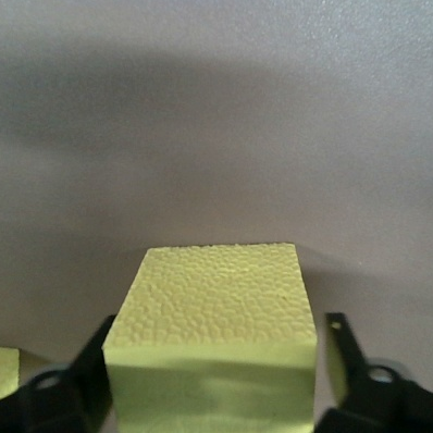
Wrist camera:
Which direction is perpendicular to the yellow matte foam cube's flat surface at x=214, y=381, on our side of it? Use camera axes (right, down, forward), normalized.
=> (-0.06, 0.36, -0.93)
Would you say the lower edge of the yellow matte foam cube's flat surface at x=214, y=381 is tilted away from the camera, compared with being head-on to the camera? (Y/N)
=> Y
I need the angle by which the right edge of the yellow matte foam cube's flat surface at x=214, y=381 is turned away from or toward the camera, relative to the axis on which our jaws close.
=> 1 degree away from the camera
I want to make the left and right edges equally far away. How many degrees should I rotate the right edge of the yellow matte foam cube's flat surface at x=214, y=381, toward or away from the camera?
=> turn it 4 degrees away from the camera
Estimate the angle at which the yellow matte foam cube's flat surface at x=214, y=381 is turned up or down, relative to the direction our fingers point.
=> 9 degrees down
